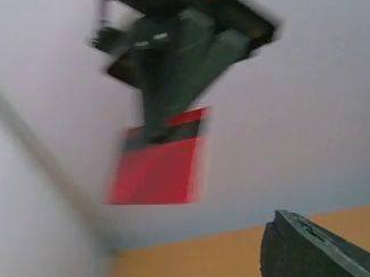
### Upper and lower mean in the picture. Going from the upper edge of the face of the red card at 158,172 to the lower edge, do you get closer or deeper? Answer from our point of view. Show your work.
Normal (right, down, forward): [-0.62, -0.41, -0.67]
Result: Closer.

